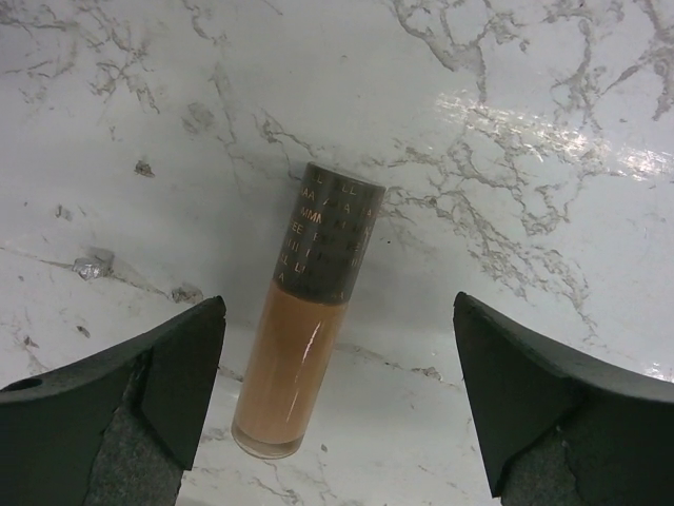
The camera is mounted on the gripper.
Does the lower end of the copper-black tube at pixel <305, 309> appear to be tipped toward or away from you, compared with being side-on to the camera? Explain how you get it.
Ends: lower <259, 456>; upper <347, 175>
Axis, upper to lower (right, down, forward): [-0.30, 0.93, 0.22]
Result: away
